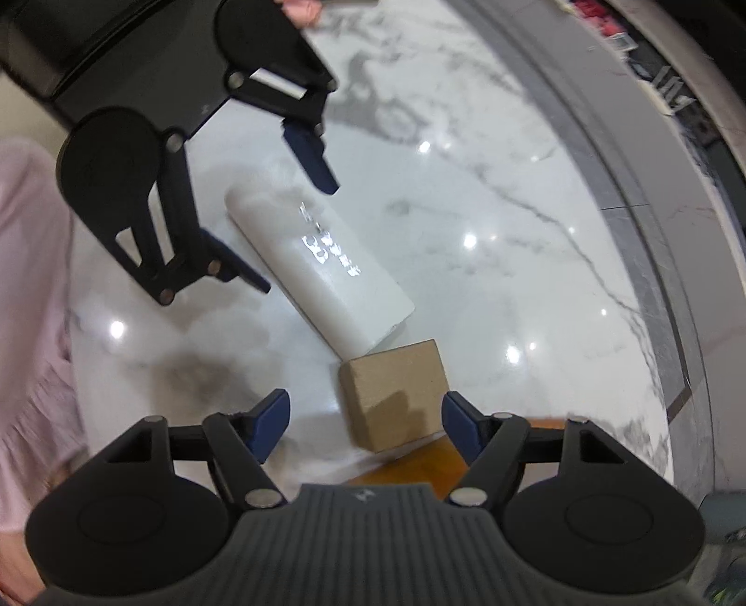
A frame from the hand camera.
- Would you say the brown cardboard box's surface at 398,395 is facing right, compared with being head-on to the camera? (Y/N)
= Y
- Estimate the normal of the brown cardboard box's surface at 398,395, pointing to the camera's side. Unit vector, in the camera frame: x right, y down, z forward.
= [0.24, -0.29, -0.93]
